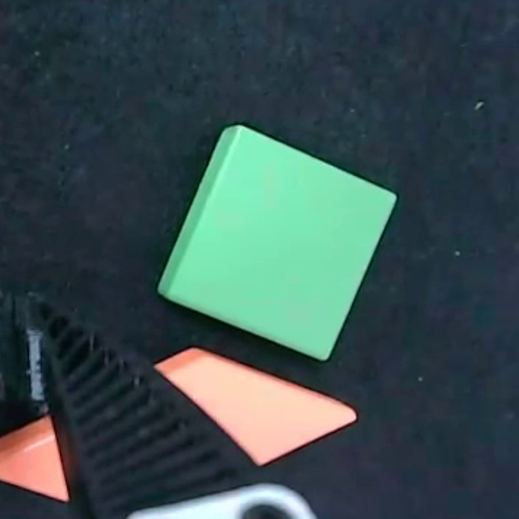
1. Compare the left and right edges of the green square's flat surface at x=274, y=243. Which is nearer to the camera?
left
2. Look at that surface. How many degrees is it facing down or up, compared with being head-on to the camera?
6° down
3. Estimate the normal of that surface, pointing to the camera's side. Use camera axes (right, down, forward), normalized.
[0.40, 0.12, -0.91]
